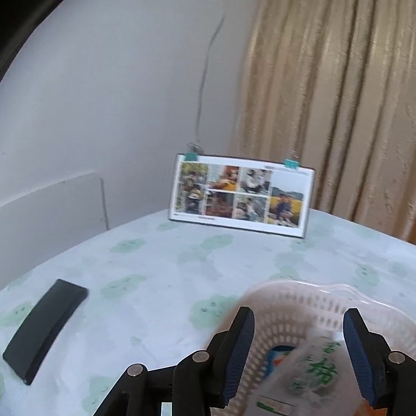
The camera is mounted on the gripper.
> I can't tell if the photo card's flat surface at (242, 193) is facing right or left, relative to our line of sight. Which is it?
left
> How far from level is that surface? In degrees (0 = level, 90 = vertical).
71 degrees
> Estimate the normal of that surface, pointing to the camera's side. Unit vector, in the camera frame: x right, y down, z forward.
(-0.29, 0.01, -0.96)
